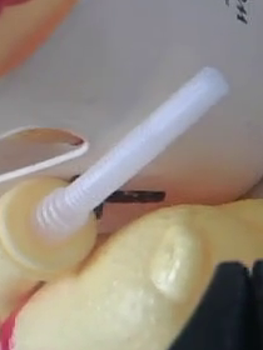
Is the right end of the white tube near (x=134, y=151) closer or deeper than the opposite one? closer
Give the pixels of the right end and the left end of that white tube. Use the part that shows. (x=222, y=75) and (x=39, y=233)
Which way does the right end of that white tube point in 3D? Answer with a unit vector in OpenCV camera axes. (0.63, -0.54, -0.56)
